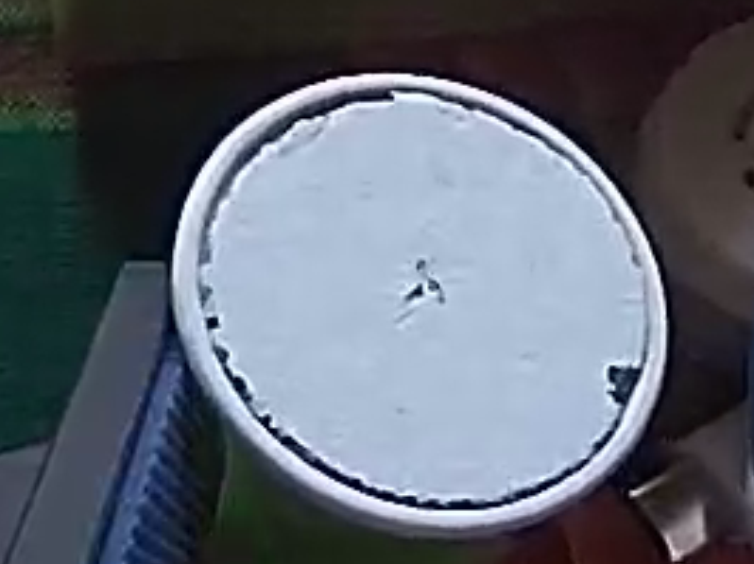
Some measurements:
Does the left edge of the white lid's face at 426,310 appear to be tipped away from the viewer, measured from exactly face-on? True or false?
False.
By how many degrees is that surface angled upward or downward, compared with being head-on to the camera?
22° upward.
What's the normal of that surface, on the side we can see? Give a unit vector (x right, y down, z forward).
(0.15, -0.38, -0.91)
